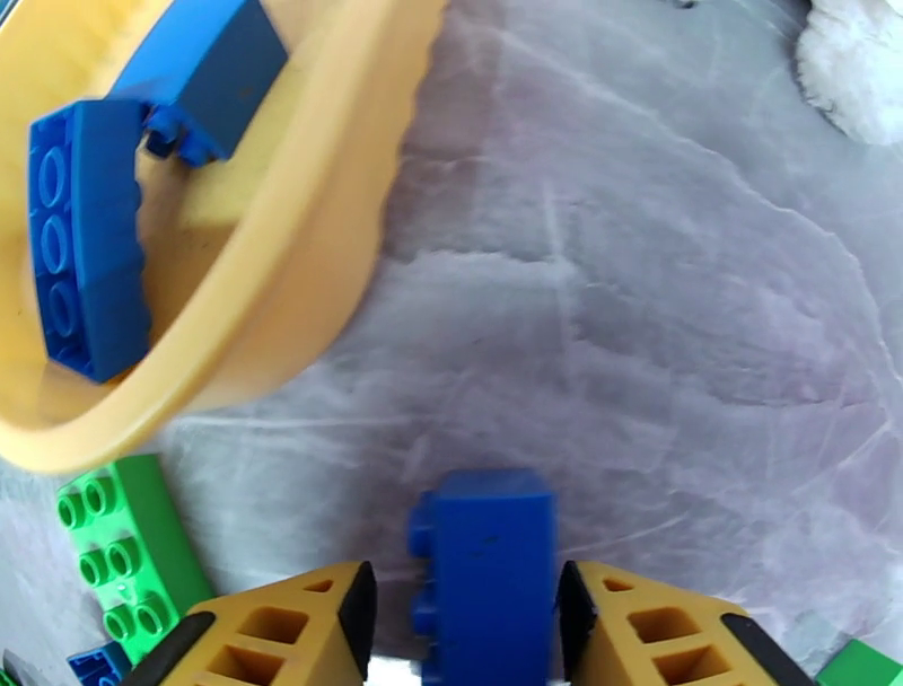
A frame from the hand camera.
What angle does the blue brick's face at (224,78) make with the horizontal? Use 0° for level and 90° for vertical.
88 deg

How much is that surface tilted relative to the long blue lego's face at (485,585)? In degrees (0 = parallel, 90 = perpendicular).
89 deg

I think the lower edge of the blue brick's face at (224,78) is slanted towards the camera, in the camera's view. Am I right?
No

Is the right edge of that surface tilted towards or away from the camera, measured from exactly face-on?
Away from the camera

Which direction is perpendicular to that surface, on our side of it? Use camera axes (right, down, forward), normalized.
x=0.94, y=0.32, z=-0.08

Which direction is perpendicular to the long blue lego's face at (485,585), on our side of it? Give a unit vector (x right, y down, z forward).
x=-0.04, y=-0.08, z=-1.00

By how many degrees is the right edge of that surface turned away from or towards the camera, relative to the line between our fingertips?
Towards the camera by 1 deg

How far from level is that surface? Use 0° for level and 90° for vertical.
3 deg

